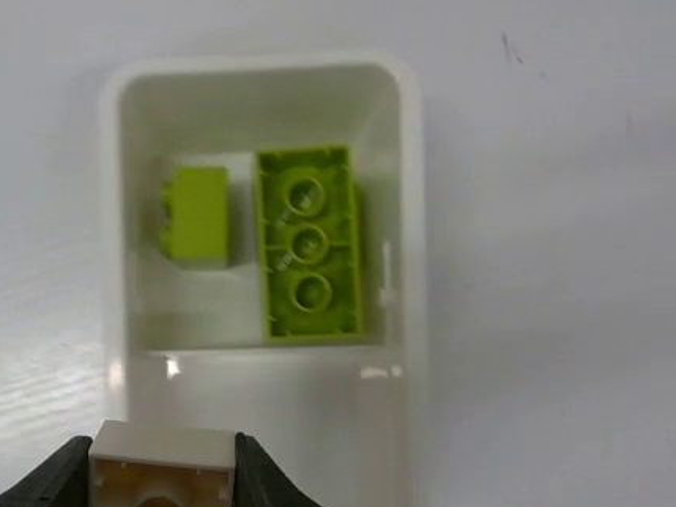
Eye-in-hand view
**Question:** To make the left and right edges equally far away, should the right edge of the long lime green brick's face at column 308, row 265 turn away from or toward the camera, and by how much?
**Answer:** Turn it 4° toward the camera.

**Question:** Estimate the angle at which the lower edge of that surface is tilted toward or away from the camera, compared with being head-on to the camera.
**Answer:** 11° toward.

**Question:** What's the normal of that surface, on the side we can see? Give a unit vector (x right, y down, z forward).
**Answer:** (0.12, -0.20, -0.97)

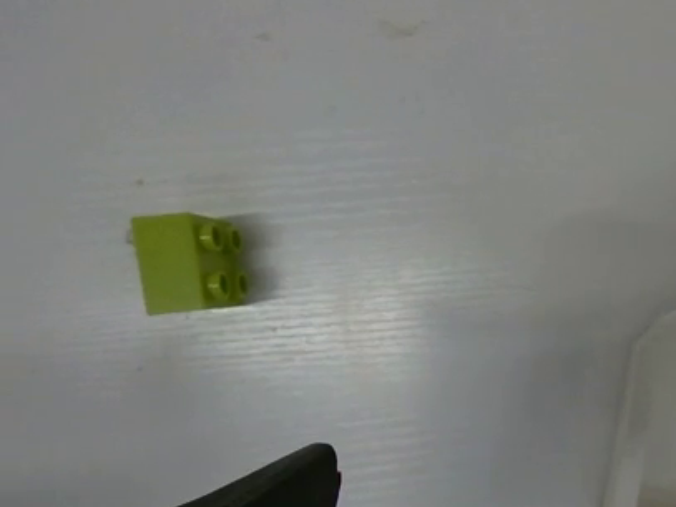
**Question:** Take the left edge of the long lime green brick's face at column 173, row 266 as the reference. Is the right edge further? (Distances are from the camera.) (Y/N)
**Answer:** N

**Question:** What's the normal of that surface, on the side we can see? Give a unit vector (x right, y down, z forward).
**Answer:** (-0.25, -0.05, -0.97)

